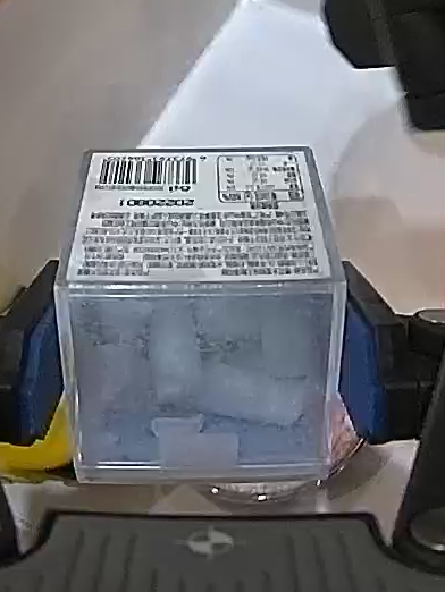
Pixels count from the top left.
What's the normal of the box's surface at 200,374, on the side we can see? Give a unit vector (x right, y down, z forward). (0.02, 0.49, -0.87)
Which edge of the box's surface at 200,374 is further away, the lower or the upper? The lower edge.
